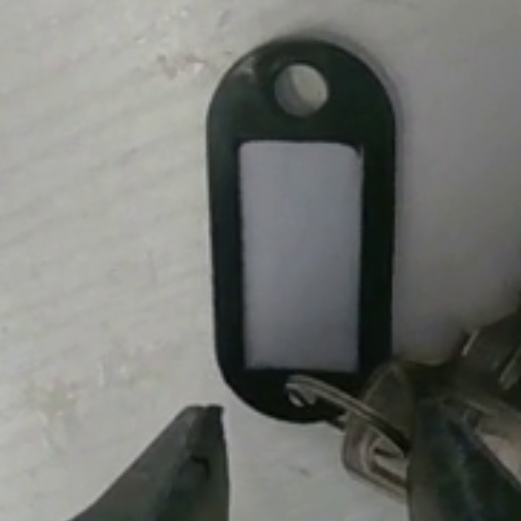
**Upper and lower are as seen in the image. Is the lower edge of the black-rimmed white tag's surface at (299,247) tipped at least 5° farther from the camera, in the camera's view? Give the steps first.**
Normal (right, down, forward): [-0.27, 0.35, -0.90]
Result: yep

